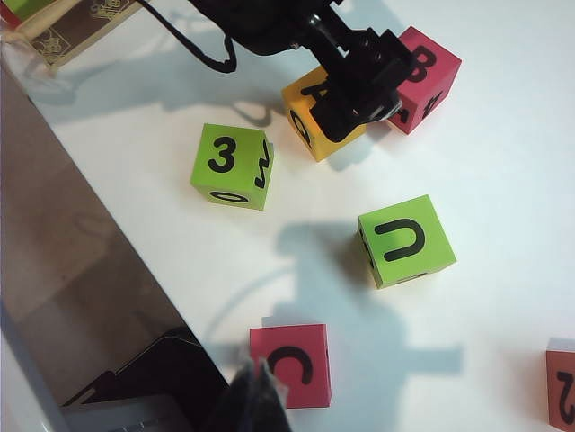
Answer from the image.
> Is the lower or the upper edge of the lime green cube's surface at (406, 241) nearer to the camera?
Lower.
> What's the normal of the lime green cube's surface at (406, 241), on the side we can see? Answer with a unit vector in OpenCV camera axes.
(-0.14, -0.27, -0.95)
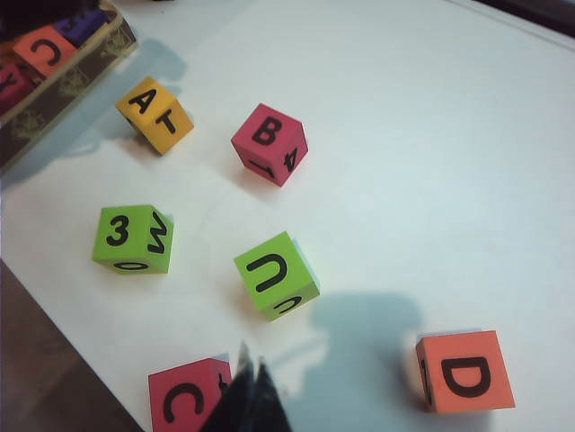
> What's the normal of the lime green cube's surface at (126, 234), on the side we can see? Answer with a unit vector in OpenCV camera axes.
(-0.16, -0.38, -0.91)
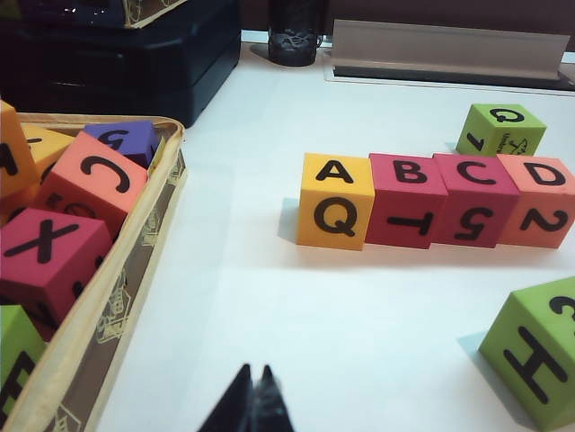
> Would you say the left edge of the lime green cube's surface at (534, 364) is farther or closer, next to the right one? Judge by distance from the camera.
Farther.
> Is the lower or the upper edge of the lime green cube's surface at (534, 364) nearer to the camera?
Upper.
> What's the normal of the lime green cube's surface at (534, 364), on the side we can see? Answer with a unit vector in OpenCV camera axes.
(-0.95, 0.15, -0.27)
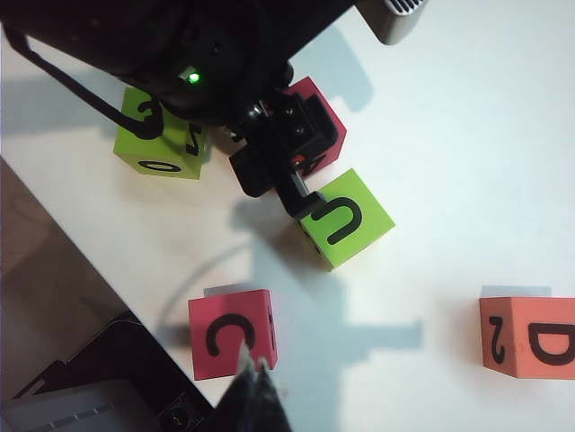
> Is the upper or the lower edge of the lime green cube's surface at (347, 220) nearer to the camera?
Lower.
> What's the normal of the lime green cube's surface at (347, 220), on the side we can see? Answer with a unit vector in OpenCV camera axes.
(-0.03, -0.20, -0.98)
